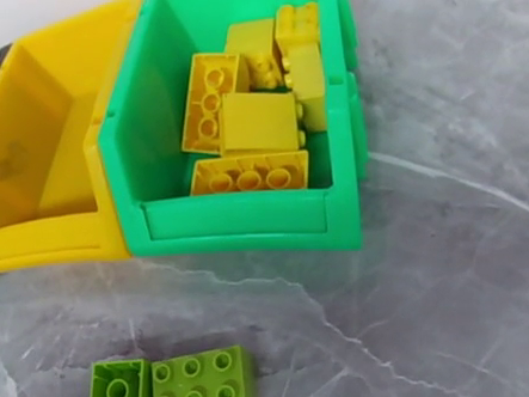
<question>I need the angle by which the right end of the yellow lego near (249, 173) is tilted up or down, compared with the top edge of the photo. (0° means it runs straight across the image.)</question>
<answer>5° up.</answer>
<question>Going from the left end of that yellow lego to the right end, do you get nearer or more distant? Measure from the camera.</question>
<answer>Nearer.</answer>
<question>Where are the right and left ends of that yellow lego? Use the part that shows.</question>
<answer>(309, 169) and (189, 179)</answer>
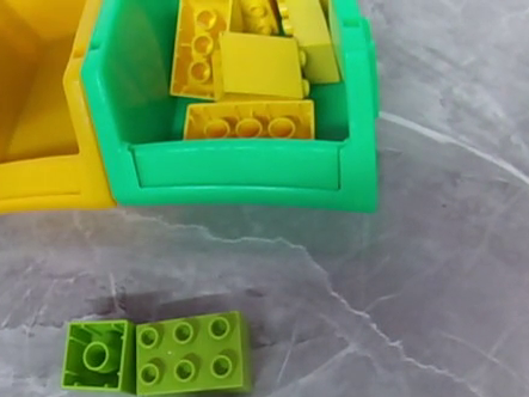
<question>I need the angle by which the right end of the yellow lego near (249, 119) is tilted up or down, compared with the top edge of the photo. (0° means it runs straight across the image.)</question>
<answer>1° up.</answer>
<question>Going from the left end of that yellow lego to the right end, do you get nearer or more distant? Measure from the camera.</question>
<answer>Nearer.</answer>
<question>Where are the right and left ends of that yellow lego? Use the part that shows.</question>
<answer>(315, 119) and (182, 122)</answer>
